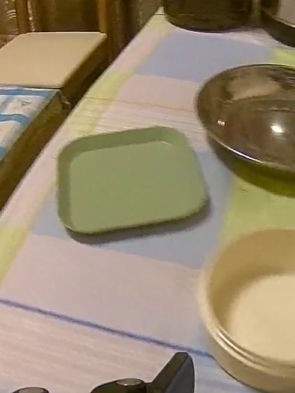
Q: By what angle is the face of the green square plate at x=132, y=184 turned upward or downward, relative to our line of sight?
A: Up by 48 degrees
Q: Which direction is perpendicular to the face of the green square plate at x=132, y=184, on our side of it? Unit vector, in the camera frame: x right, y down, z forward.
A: [-0.08, -0.72, -0.69]
